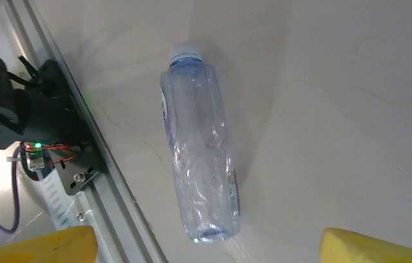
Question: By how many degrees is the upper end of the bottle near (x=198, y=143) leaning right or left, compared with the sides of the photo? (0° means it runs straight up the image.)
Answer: Left by 8 degrees

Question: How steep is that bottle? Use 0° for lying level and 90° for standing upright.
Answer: 1 degree

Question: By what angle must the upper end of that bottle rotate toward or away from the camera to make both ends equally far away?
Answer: Turn it toward the camera by 10 degrees

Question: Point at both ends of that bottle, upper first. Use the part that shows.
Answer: (x=184, y=42) and (x=211, y=242)

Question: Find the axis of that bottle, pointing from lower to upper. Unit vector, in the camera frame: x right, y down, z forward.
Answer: x=-0.14, y=-0.97, z=0.20

